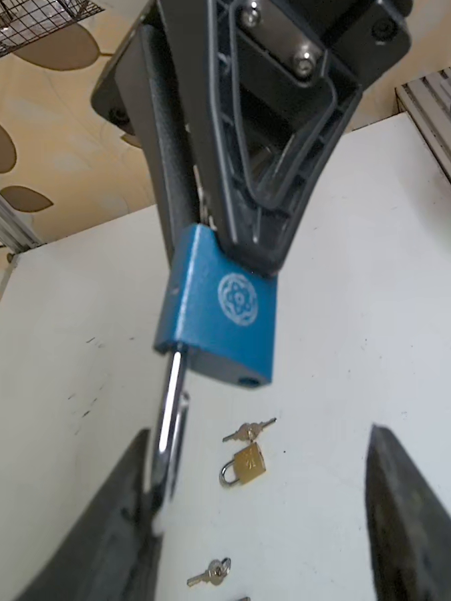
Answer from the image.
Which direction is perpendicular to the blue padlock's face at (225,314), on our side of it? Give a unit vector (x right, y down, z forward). (0.56, -0.31, -0.76)
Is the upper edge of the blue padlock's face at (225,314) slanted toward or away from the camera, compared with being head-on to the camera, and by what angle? Away from the camera by 21 degrees
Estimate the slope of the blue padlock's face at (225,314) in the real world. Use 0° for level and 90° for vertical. 60 degrees
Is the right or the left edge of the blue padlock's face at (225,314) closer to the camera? The left edge
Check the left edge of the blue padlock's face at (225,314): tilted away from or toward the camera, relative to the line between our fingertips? Toward the camera
